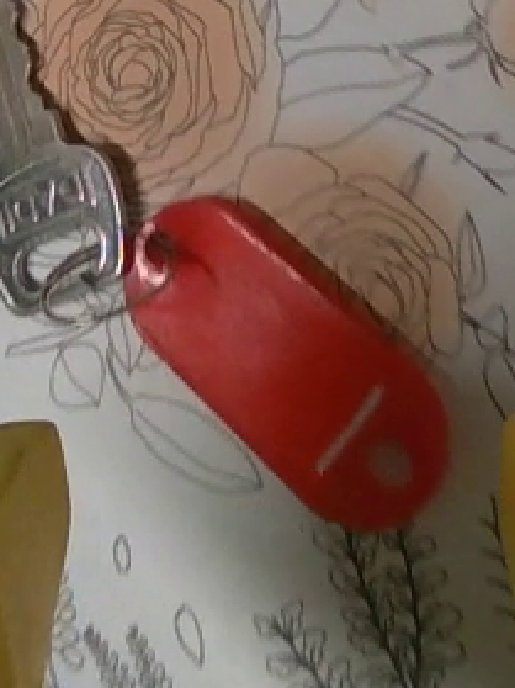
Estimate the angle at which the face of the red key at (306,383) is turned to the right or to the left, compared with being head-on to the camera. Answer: 19 degrees to the left
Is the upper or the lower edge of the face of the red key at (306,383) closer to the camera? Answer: the upper edge
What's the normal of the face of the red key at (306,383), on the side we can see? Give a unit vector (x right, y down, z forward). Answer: x=-0.36, y=0.18, z=-0.91
